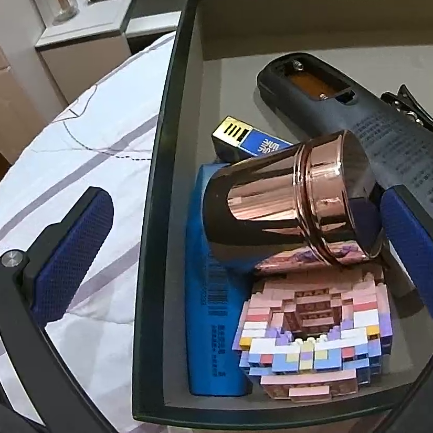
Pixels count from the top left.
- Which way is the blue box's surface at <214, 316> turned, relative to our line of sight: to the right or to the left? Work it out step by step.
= Normal (right, down, forward): (-0.24, -0.30, -0.93)
Result: left
